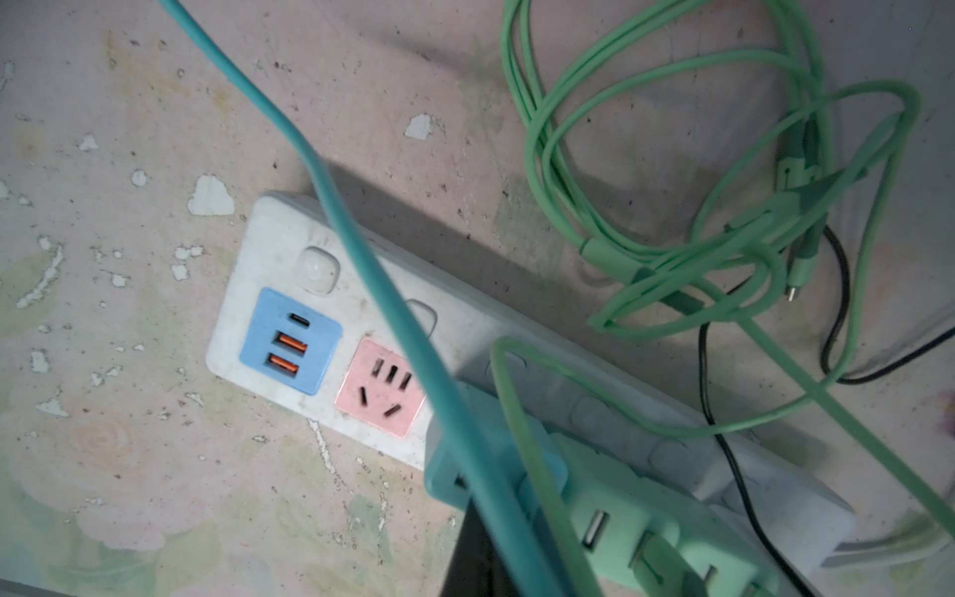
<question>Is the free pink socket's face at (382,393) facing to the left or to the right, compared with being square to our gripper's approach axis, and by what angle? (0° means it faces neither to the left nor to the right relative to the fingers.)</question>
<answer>0 deg.</answer>
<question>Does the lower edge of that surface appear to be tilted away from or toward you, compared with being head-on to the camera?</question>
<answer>Away.</answer>
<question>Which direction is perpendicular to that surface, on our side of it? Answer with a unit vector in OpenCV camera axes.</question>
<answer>(0.00, 0.22, -0.98)</answer>
